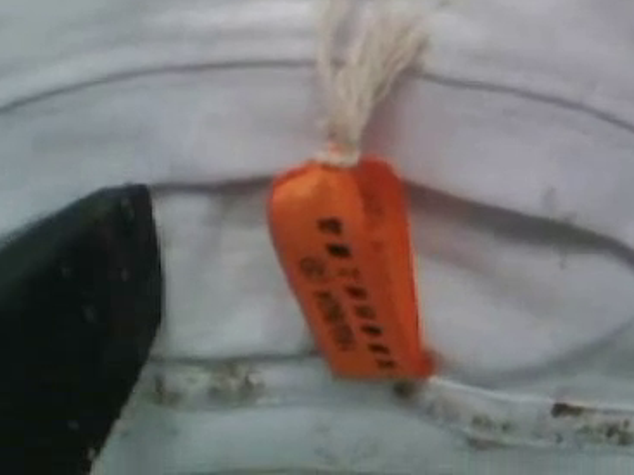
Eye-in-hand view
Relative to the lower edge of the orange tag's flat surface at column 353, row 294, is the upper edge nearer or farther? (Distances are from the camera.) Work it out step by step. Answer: Normal (right, down, forward): (-0.06, 0.78, -0.63)
Result: nearer
